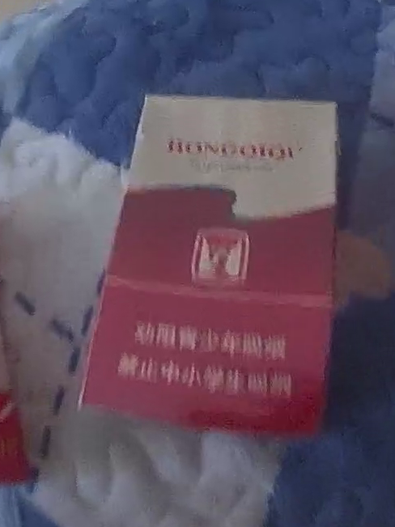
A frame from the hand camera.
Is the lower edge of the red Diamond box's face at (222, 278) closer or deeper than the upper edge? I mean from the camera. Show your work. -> Normal (right, down, forward): [-0.13, -0.23, -0.97]
Result: closer
